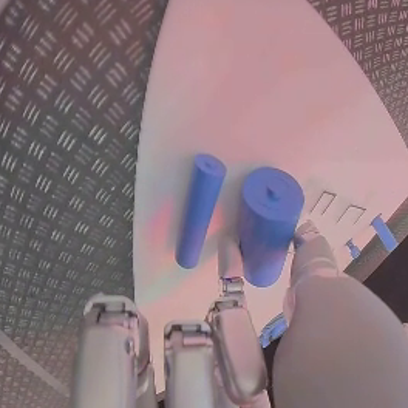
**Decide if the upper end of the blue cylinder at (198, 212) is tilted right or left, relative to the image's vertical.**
Right

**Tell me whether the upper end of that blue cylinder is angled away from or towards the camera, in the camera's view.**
Towards the camera

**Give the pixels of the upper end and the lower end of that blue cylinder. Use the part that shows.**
(214, 156) and (185, 268)

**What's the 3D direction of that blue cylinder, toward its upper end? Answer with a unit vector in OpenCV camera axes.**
(0.27, -0.80, -0.53)

